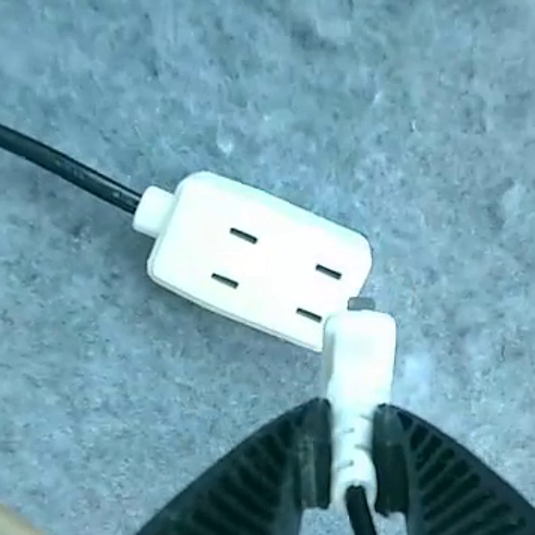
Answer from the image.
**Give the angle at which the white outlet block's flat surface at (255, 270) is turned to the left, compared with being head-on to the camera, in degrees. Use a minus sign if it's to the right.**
8

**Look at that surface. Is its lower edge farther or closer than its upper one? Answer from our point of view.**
farther

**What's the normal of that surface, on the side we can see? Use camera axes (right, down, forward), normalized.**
(-0.12, 0.20, -0.97)

